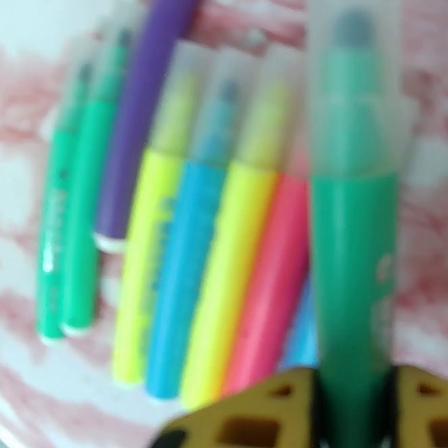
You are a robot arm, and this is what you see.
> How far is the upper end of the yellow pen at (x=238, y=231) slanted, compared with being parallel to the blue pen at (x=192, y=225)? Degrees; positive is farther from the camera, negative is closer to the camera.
0
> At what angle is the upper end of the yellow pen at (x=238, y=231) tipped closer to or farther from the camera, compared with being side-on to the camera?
19 deg closer to the camera
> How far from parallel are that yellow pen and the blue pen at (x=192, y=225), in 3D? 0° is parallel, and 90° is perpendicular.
1 deg
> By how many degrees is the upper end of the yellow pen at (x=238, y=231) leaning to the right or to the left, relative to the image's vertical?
15 deg to the right
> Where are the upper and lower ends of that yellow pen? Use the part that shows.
(x=294, y=50) and (x=196, y=411)
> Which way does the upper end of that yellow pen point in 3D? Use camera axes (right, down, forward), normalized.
(0.26, -0.93, -0.27)
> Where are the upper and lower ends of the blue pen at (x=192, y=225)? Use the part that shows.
(x=241, y=51) and (x=161, y=399)
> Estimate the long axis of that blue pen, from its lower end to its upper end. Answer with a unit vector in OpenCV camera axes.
(0.25, -0.93, -0.27)
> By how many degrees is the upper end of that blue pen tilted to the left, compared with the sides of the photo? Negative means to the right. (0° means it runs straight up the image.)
-13
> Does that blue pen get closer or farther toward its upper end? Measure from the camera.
closer
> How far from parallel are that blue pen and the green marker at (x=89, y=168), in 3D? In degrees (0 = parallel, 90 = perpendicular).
2 deg
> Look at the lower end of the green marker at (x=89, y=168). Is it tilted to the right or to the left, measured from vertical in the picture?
to the left
